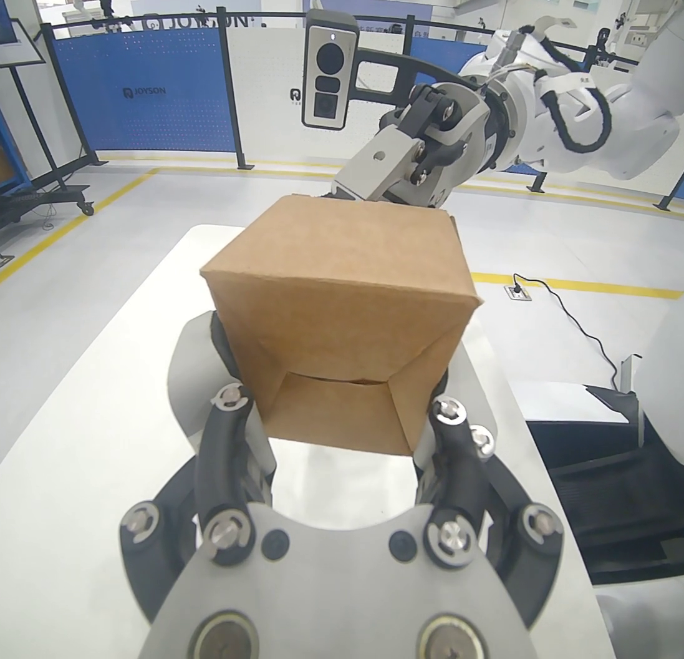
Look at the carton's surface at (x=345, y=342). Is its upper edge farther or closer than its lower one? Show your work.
Normal (right, down, forward): (-0.11, 0.66, -0.75)
Result: Closer.

